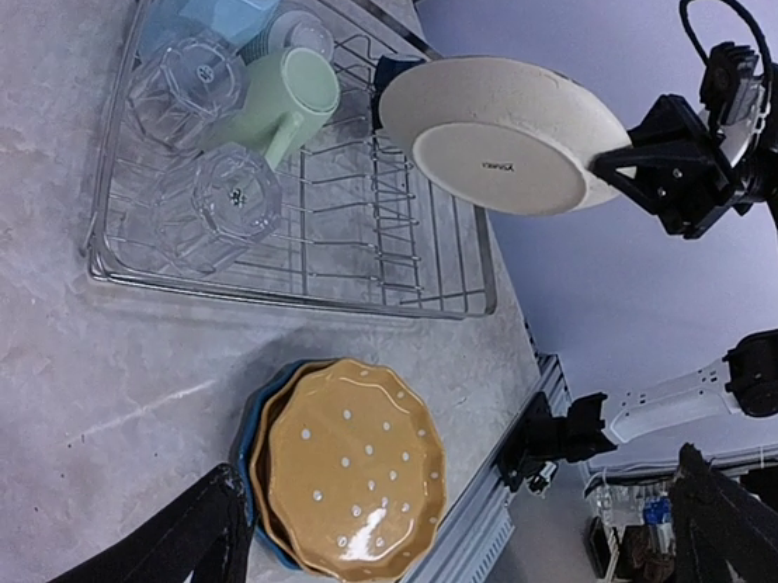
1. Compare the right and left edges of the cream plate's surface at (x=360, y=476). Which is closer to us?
Left.
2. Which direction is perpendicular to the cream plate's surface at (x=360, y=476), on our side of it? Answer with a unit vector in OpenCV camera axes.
x=0.70, y=-0.27, z=-0.66
